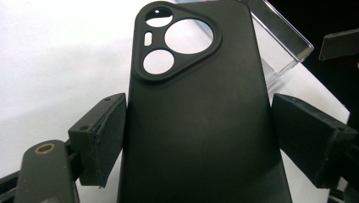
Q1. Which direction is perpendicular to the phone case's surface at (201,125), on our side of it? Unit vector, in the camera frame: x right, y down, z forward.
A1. x=-0.03, y=-0.33, z=-0.94

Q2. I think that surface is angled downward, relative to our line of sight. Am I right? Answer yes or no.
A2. no

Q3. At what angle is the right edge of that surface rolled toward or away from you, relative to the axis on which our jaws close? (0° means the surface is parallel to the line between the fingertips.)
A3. toward by 2°

